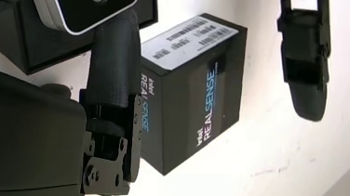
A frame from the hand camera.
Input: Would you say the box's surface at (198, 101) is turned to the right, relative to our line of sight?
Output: Yep
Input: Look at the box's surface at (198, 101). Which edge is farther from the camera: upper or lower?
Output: Lower
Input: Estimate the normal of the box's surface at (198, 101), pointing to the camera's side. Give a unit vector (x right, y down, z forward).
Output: x=0.69, y=0.43, z=-0.58
